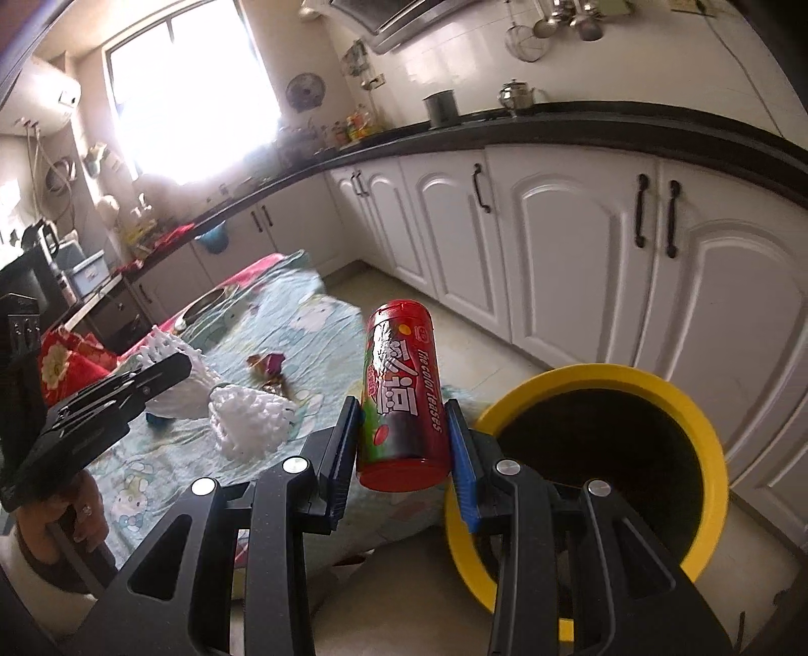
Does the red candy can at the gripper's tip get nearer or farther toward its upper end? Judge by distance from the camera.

farther

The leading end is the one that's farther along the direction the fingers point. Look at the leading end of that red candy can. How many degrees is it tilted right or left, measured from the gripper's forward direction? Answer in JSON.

{"direction": "left", "degrees": 1}

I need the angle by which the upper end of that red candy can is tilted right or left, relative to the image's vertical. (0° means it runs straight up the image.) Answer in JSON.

{"direction": "left", "degrees": 1}

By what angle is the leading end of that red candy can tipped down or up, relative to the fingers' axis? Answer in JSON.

{"direction": "up", "degrees": 31}

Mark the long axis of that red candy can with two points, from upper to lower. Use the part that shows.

400,300 and 403,491

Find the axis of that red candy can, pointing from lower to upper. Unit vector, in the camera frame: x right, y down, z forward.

[-0.02, -0.71, 0.70]

